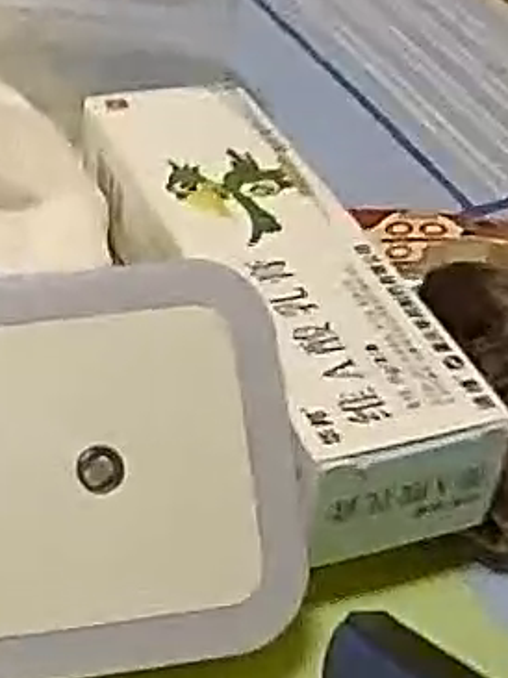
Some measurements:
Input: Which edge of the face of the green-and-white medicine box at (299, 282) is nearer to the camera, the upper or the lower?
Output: lower
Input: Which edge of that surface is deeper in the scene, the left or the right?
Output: right
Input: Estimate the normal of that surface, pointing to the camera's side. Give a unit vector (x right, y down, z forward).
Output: [0.10, -0.79, -0.61]
